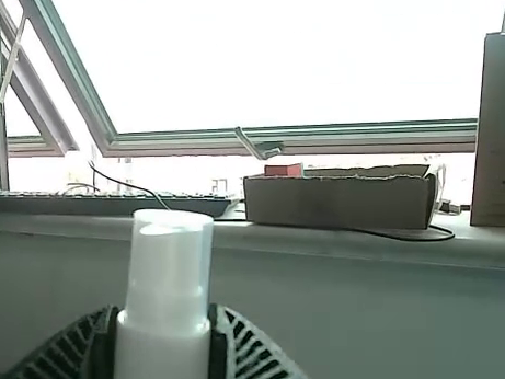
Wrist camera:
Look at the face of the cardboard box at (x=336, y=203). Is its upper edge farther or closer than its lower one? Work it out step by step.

Normal (right, down, forward): x=-0.39, y=0.21, z=-0.90
Result: Closer

